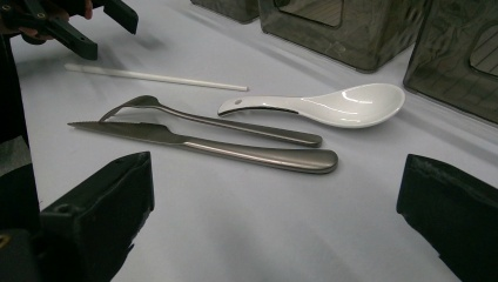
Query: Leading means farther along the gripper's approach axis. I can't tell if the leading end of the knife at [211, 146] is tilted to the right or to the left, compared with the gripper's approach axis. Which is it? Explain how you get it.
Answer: Ends: left [69, 118]; right [336, 170]
Axis, right to left (right, down, forward): x=-0.92, y=-0.16, z=0.36
Fingers: x=-0.01, y=-0.31, z=0.95
Result: Left.
